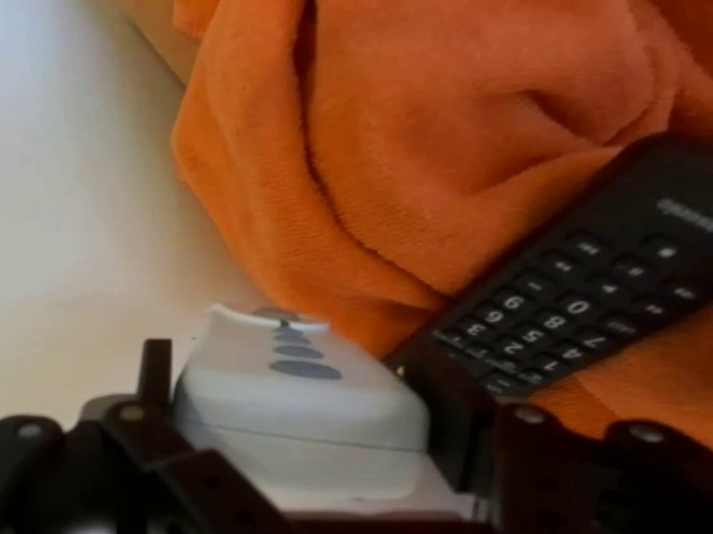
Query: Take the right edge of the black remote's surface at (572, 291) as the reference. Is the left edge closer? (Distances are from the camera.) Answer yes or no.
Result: No.
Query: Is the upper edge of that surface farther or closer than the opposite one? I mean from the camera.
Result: Closer.
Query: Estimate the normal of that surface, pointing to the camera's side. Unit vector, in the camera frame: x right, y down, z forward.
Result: x=-0.35, y=0.65, z=-0.67
